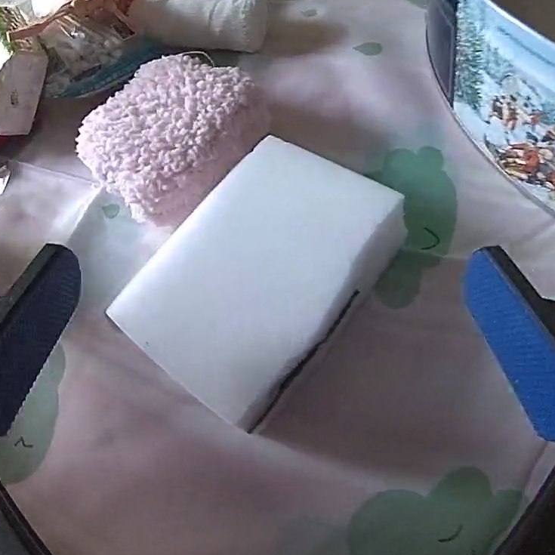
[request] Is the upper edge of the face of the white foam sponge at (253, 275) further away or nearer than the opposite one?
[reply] Further away
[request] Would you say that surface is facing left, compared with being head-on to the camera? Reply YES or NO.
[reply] YES
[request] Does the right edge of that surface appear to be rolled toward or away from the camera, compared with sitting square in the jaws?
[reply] Toward
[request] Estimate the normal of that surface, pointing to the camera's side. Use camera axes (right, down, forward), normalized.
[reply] (-0.20, -0.40, -0.89)
